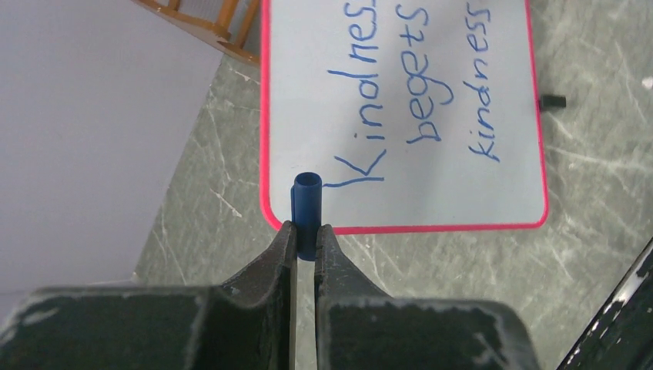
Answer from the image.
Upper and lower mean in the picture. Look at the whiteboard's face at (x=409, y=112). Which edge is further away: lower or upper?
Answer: upper
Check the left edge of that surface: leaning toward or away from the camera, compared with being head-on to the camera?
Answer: toward
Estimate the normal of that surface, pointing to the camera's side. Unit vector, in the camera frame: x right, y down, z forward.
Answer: [0.35, -0.10, -0.93]
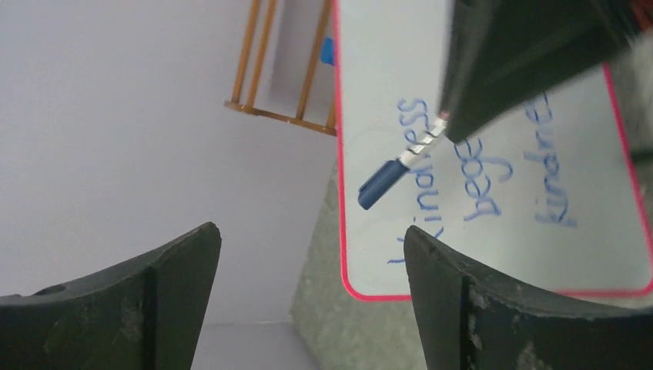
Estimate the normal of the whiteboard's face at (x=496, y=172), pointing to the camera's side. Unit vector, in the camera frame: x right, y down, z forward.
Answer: [-0.09, -0.23, -0.97]
